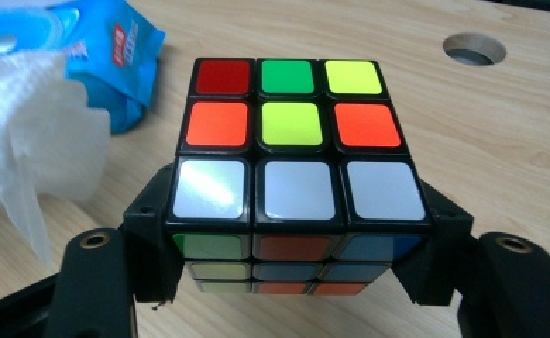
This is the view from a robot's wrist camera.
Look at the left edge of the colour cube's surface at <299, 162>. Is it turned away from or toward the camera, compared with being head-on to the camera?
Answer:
Toward the camera.
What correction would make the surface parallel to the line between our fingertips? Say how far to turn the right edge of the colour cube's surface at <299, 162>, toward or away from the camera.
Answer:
0°.
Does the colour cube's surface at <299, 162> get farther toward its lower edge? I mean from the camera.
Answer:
Nope.
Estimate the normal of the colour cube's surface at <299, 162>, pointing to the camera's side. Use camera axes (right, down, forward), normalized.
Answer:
x=0.07, y=-0.50, z=-0.86
